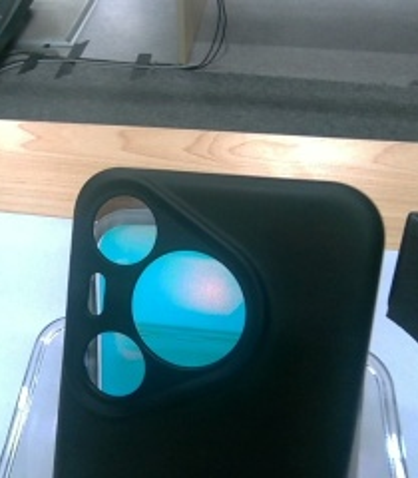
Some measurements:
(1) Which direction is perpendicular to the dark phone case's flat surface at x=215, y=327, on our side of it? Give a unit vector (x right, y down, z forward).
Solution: [-0.05, 0.06, -1.00]
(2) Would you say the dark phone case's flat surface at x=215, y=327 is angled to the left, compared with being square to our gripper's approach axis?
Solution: Yep
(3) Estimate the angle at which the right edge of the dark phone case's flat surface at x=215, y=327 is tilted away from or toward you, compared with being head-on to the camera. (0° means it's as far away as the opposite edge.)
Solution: Toward me by 2°
